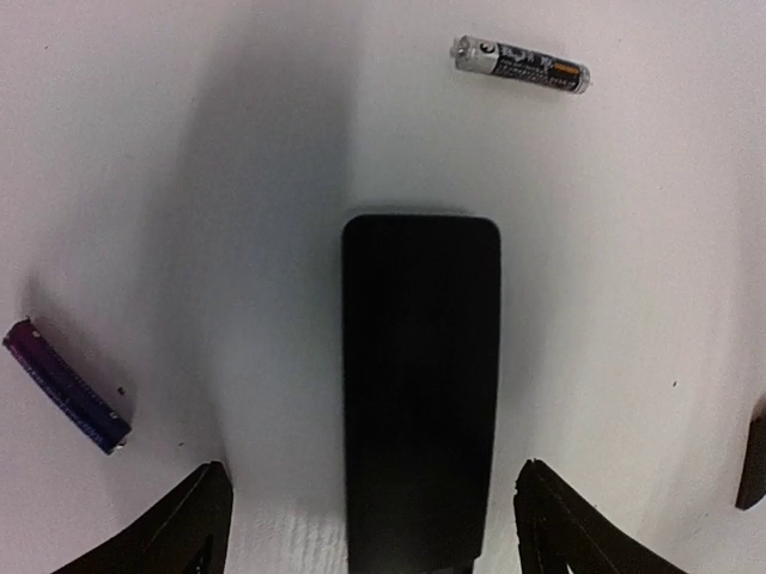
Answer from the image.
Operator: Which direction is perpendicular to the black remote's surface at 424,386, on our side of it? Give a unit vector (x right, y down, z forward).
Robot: x=0.20, y=0.03, z=-0.98
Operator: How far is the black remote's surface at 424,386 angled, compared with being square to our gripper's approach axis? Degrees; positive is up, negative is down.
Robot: 25
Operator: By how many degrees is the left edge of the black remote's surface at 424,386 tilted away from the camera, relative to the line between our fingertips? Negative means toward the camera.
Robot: -10
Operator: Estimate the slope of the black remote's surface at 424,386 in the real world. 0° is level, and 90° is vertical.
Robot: 1°
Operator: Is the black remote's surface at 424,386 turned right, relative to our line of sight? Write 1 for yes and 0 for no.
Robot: 1
